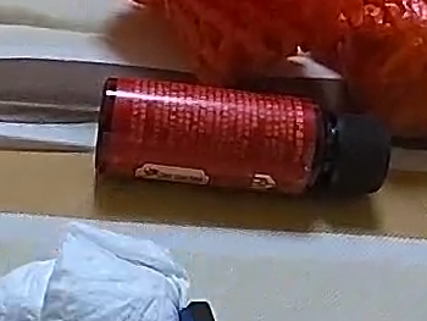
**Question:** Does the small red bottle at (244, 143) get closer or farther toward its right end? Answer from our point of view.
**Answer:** Farther.

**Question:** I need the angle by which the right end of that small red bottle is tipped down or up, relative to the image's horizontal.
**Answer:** 10 degrees down.

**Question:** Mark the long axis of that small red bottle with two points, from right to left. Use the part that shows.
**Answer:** (388, 168) and (99, 118)

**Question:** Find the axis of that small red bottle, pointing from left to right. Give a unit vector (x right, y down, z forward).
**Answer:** [0.97, 0.16, 0.16]

